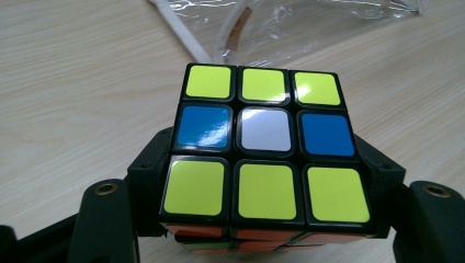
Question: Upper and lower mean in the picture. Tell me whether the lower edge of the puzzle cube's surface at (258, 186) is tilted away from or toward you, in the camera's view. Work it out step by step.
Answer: Normal (right, down, forward): [0.06, -0.49, -0.87]
Result: Toward

